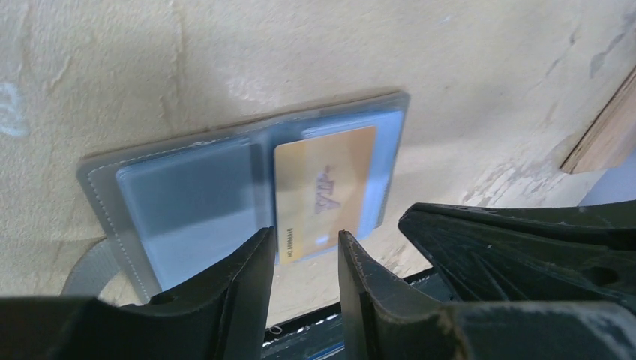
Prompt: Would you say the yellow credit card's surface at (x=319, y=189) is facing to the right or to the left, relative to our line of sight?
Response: To the right

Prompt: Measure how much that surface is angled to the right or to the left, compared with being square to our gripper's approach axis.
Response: 29° to the right

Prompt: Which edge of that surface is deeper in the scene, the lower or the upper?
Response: The lower edge

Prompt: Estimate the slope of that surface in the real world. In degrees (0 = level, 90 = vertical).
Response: 2°

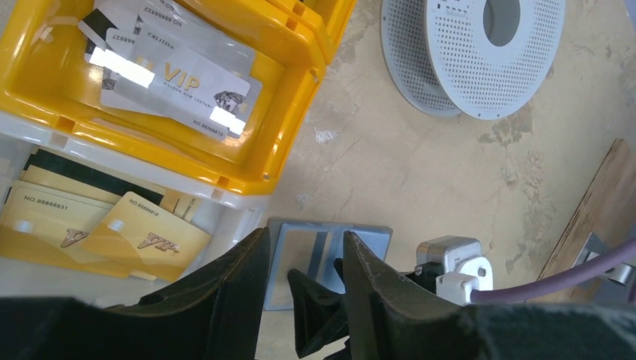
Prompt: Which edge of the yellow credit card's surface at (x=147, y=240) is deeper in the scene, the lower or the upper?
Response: The lower edge

